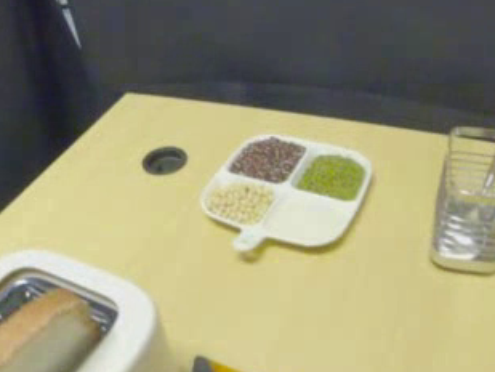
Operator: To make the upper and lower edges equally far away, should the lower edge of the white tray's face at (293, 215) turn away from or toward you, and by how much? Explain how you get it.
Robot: Normal (right, down, forward): (-0.10, -0.70, -0.70)
Result: turn it 41 degrees away from me
